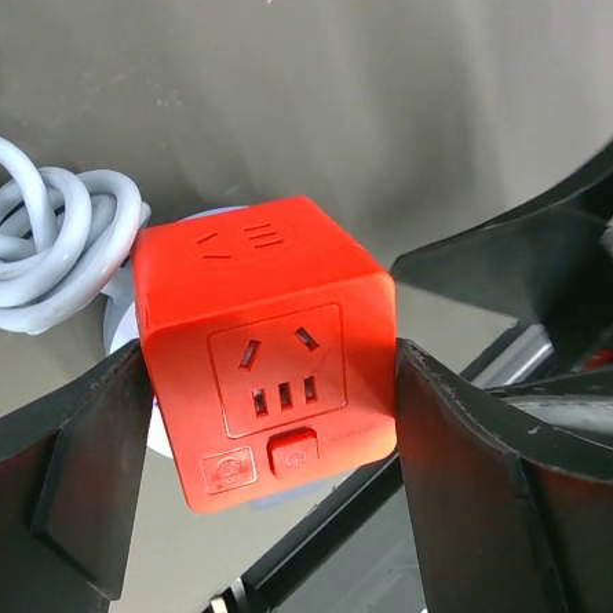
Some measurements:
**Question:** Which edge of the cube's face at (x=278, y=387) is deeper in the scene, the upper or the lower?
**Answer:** lower

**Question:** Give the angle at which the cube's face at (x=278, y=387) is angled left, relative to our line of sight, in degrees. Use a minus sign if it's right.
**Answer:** -19

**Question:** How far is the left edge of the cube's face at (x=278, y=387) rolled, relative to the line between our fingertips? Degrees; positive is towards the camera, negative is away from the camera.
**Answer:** 15

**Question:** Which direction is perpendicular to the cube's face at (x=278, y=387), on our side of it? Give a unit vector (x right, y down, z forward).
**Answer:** [0.31, 0.45, -0.84]

